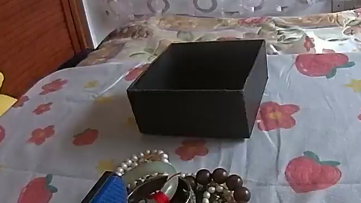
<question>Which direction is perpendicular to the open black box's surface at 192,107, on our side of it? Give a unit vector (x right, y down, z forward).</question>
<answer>[-0.35, 0.52, -0.78]</answer>
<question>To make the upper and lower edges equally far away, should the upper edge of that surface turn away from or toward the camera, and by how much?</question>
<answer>Turn it away from the camera by 35 degrees</answer>
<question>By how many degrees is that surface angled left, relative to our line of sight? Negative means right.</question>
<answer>23</answer>
